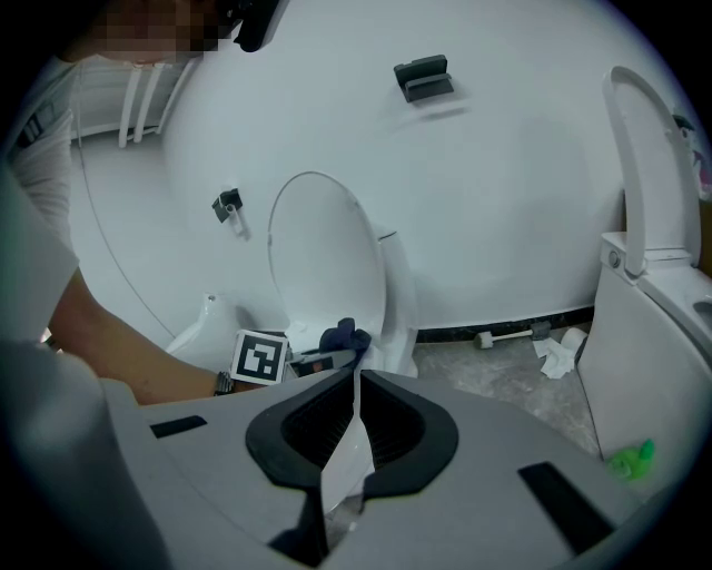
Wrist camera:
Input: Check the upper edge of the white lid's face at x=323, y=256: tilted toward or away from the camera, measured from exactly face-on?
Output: Toward.
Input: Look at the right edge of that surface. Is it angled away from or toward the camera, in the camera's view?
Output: Toward.
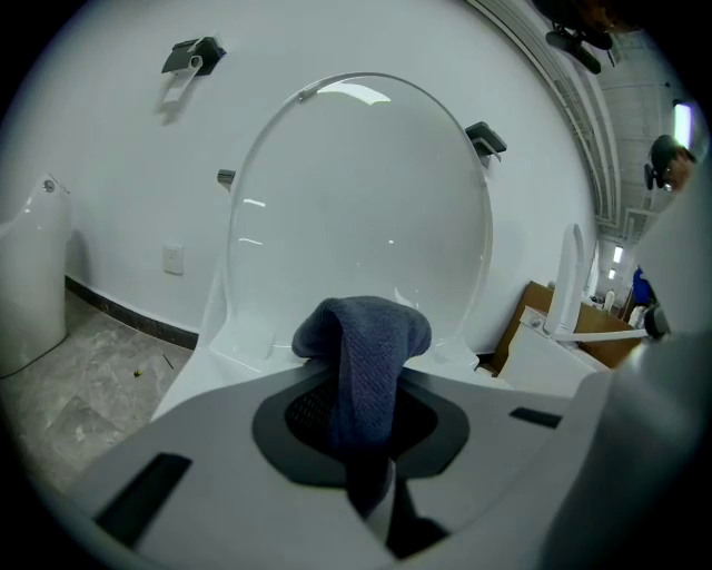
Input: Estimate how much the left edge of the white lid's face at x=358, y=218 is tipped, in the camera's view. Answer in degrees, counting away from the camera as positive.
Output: -17
